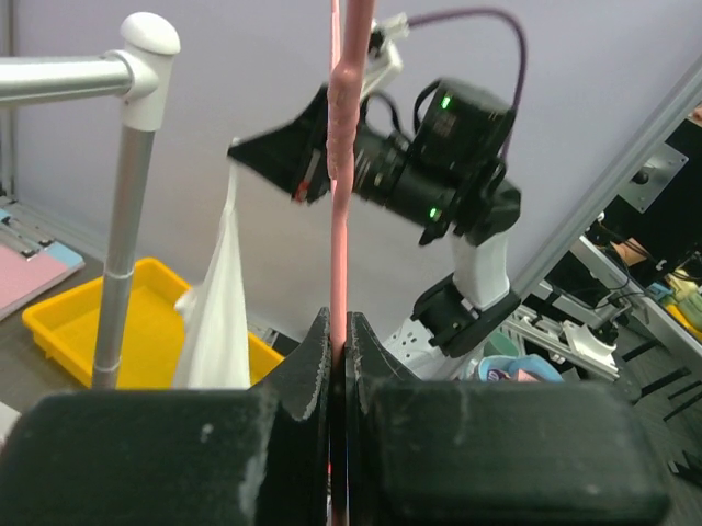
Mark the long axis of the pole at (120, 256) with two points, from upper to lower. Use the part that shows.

(137, 128) and (104, 388)

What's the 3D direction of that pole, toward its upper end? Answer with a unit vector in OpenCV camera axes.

[0.39, -0.73, -0.55]

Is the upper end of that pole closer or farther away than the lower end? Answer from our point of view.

Closer.

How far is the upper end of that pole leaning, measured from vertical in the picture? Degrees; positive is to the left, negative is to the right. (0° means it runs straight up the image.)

-7

